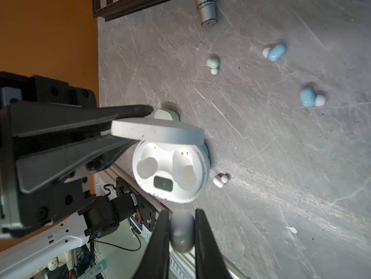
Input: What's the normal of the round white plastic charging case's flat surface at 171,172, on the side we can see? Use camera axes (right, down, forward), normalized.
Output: x=-0.38, y=-0.05, z=-0.92
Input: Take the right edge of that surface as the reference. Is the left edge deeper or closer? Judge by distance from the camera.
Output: Deeper
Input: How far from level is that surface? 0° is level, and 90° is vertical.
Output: 24 deg
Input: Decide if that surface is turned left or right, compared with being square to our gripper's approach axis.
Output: Left
